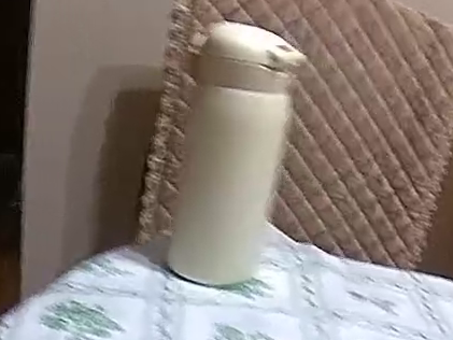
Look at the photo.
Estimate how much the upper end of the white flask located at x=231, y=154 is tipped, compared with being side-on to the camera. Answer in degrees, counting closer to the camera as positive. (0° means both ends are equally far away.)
16
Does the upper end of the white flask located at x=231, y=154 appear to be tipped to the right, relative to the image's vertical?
Yep
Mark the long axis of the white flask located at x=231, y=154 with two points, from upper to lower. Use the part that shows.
x=250, y=25 and x=213, y=285
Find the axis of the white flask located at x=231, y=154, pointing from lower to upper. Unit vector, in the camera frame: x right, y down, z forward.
[0.13, -0.95, -0.28]
